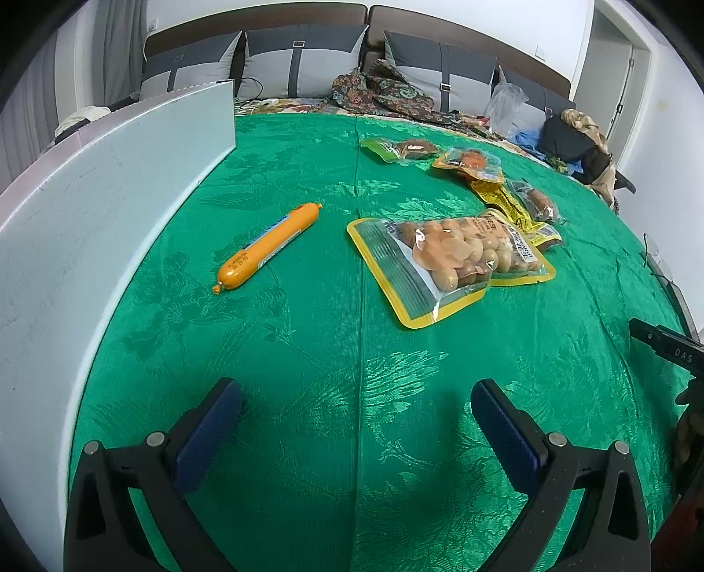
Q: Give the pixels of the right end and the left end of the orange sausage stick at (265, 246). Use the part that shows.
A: (321, 204) and (213, 291)
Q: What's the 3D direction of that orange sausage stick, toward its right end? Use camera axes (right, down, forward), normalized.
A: x=0.50, y=-0.61, z=0.62
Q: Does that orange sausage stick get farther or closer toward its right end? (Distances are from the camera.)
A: Farther
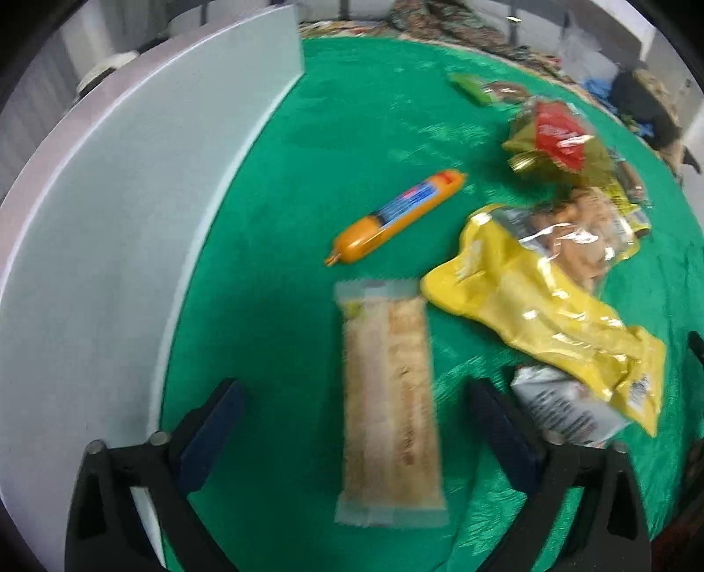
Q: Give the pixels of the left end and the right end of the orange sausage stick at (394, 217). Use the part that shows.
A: (326, 265) and (463, 173)
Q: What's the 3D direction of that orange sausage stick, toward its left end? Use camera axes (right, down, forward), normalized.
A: x=-0.78, y=0.59, z=-0.20
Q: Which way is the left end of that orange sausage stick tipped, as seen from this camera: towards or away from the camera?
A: Towards
